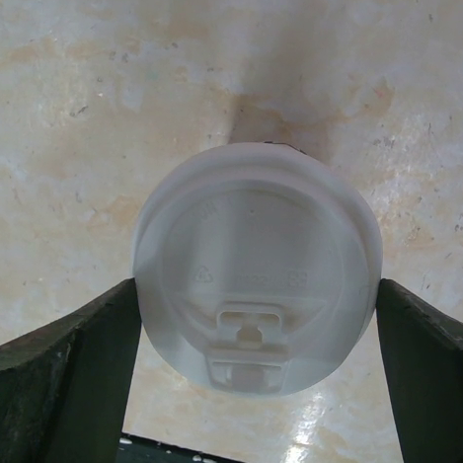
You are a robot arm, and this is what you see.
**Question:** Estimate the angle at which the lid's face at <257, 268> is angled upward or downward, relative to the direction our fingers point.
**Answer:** up by 35°

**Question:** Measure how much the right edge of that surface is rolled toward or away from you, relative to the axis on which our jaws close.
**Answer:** toward by 2°

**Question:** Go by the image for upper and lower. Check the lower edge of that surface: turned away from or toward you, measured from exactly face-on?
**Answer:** away

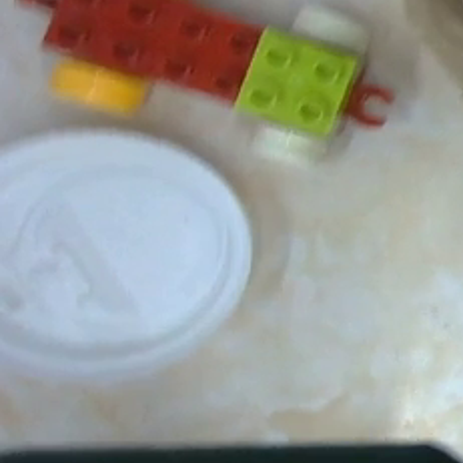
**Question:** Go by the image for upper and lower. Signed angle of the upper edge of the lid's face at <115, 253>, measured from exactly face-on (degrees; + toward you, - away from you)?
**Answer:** 9

